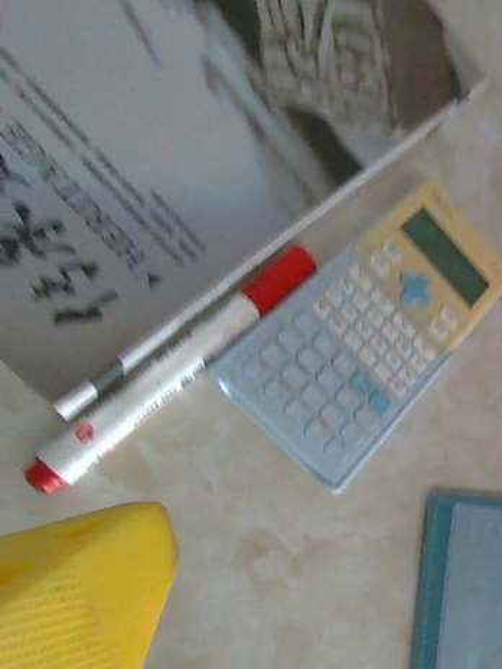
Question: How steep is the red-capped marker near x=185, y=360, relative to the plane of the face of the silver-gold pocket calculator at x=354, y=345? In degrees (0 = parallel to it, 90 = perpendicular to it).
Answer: 1 degree.

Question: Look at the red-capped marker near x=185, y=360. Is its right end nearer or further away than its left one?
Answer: Further away.

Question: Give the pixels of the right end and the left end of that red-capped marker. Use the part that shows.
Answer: x=309, y=254 and x=36, y=488

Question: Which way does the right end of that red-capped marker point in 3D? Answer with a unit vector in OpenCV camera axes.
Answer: [0.70, -0.66, 0.28]

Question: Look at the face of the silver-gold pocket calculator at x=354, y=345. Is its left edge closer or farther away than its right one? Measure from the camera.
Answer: Closer.

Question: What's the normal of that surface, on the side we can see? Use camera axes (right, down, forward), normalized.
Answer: [0.21, -0.20, -0.96]

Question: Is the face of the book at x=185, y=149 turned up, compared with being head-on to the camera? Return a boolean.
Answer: True

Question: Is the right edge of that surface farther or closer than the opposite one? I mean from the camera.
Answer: Farther.

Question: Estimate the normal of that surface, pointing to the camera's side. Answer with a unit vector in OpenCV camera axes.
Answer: [0.21, -0.18, -0.96]

